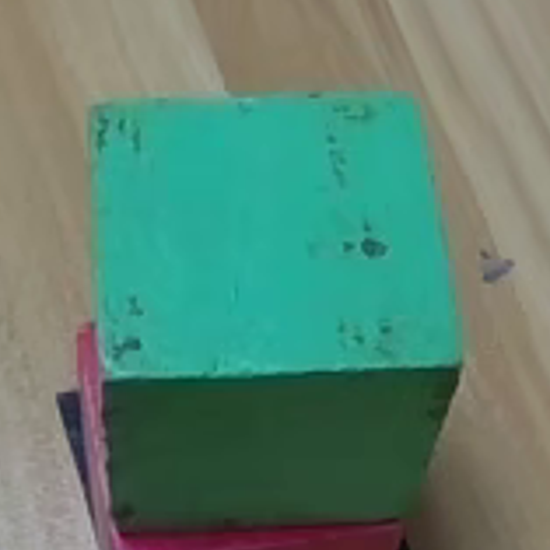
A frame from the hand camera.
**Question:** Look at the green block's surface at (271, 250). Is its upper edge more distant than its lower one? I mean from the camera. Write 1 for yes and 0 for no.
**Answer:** 1

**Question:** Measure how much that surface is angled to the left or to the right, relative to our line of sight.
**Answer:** Right by 5 deg.

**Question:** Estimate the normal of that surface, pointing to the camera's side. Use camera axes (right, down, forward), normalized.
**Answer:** (0.07, -0.58, -0.81)

